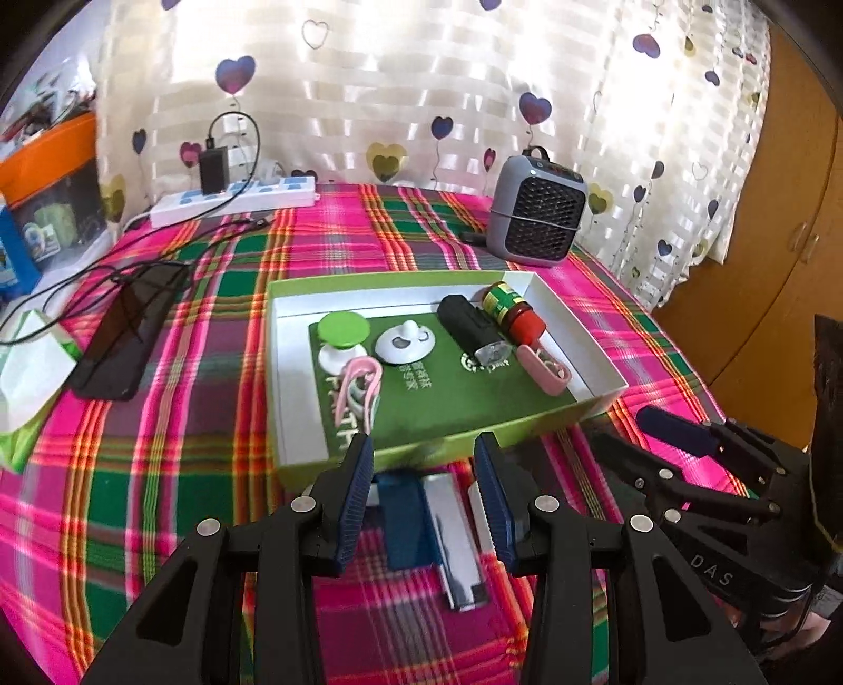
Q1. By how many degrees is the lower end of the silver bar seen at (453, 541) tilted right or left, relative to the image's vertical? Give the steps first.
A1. Ends: lower (471, 609); upper (436, 472)
Result: 15 degrees right

